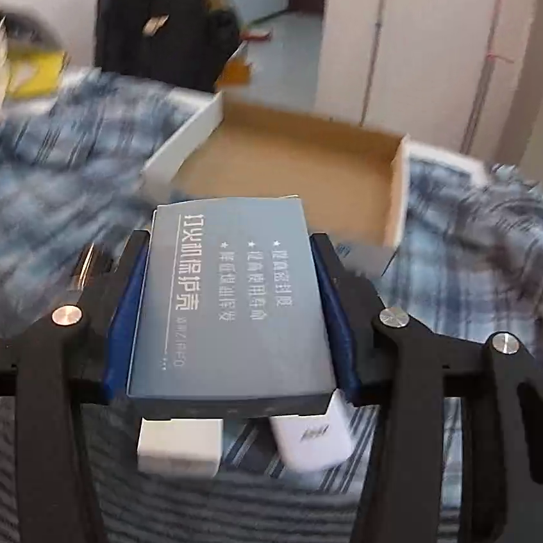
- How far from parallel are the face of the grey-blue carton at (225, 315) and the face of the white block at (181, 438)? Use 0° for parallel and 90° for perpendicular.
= 25 degrees
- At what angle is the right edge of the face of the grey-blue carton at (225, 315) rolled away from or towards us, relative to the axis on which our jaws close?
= 4 degrees towards
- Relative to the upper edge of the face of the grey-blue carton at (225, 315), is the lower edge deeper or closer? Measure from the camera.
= closer
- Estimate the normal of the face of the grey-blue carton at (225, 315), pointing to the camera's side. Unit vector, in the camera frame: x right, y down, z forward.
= (0.03, -0.57, -0.82)
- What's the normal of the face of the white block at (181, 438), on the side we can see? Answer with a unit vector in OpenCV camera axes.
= (0.12, -0.86, -0.50)
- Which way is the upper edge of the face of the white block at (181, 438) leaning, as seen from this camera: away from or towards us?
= away
